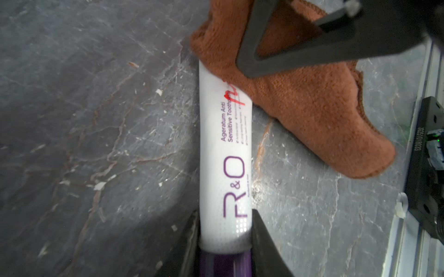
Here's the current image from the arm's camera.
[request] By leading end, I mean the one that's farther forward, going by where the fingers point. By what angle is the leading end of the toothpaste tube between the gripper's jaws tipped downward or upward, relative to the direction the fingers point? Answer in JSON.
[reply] {"direction": "up", "degrees": 37}
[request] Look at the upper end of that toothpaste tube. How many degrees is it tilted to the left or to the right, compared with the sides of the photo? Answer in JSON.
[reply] {"direction": "left", "degrees": 2}
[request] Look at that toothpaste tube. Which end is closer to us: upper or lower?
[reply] lower
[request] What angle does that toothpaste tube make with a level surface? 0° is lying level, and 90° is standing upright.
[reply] 11 degrees
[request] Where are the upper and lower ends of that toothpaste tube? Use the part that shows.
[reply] [220, 60] and [228, 276]
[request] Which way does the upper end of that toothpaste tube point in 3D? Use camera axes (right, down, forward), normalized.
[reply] x=-0.03, y=-0.91, z=0.42
